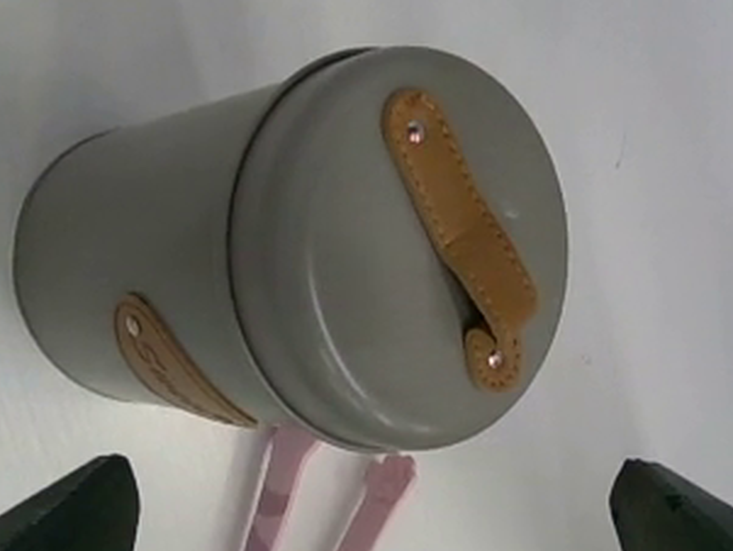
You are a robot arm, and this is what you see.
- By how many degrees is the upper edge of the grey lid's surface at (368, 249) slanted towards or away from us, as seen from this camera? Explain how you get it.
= Normal (right, down, forward): (0.49, -0.03, -0.87)
Result: Away from us by 3 degrees
